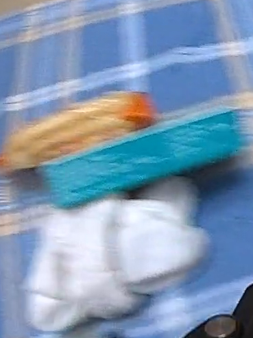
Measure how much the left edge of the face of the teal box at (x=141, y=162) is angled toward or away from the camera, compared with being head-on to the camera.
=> Away from the camera by 5°.
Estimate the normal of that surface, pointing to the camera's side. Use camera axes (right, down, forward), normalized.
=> x=-0.12, y=0.03, z=-0.99
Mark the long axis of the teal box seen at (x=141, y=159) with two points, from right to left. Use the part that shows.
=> (x=239, y=130) and (x=45, y=190)
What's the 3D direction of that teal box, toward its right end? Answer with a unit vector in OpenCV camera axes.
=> x=0.95, y=-0.28, z=-0.13
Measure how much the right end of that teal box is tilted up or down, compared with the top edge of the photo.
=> Up by 17°.
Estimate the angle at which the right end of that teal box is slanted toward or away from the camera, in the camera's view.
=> Toward the camera by 6°.
